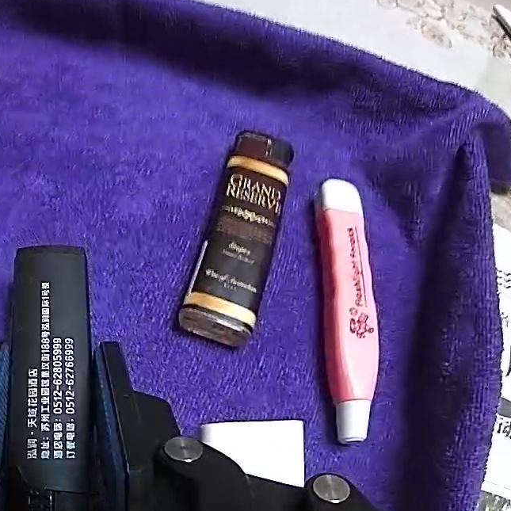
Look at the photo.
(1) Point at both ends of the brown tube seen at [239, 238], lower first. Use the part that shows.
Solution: [208, 341] and [265, 134]
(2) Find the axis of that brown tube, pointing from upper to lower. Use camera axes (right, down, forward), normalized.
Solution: [-0.21, 0.81, -0.54]
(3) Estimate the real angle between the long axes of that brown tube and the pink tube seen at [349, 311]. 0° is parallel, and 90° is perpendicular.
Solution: 14°
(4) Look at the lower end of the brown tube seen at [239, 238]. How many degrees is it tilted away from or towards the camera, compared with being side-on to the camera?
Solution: towards the camera by 36°
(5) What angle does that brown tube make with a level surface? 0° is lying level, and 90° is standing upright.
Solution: 2°
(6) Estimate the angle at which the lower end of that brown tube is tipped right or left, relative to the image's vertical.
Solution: left by 15°
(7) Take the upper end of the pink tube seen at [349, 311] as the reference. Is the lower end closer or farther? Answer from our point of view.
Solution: closer
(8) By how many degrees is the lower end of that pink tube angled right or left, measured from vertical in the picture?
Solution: right by 4°
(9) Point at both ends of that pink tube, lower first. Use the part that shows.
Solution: [351, 443] and [333, 178]
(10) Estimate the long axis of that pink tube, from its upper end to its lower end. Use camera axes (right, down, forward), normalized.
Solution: [0.02, 0.87, -0.49]
